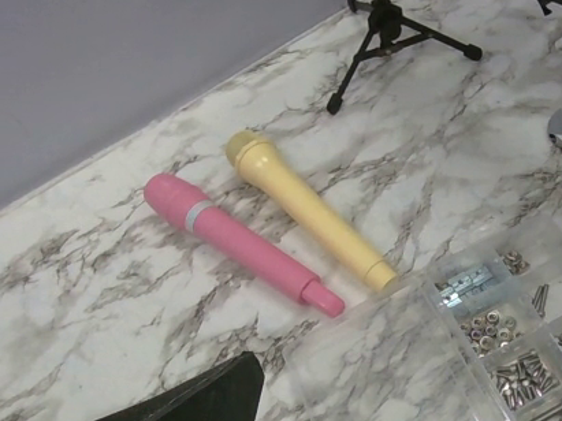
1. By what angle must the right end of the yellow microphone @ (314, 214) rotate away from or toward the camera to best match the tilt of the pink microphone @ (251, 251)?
Turn it away from the camera by 3°.
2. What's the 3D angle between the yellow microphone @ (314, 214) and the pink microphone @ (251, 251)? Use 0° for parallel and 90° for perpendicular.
10°.
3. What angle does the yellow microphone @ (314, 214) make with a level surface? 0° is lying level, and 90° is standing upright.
5°.
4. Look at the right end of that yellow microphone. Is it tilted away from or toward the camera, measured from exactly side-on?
Toward the camera.
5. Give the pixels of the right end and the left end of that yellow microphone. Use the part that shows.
(389, 283) and (231, 138)
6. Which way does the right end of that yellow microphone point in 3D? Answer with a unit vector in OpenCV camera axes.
[0.61, 0.58, -0.54]
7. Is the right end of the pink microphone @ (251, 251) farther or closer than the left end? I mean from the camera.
Closer.
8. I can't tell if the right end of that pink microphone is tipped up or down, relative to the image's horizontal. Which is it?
Down.
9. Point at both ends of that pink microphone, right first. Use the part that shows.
(341, 311) and (148, 181)
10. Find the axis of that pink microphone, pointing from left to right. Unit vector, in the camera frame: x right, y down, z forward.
[0.73, 0.47, -0.50]
